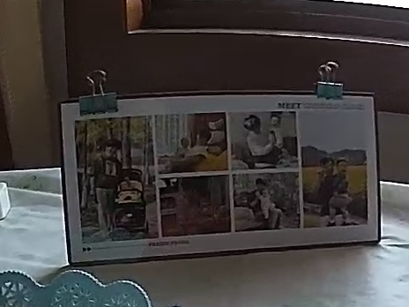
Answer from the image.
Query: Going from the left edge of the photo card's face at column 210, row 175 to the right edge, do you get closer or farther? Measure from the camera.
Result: farther
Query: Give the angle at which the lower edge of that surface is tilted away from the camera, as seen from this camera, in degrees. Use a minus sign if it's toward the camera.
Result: 0
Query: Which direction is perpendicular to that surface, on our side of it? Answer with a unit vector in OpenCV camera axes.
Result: [0.17, -0.04, -0.98]
